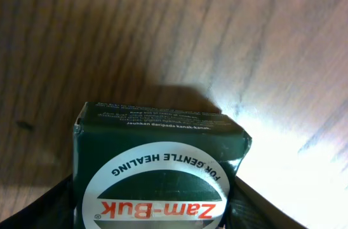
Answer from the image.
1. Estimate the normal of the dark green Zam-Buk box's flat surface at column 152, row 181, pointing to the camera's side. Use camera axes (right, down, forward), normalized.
x=0.24, y=0.30, z=-0.92
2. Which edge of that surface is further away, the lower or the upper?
the lower edge
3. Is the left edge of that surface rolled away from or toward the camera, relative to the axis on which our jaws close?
toward the camera
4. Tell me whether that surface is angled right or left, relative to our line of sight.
right
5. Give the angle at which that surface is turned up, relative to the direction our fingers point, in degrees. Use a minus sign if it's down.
7
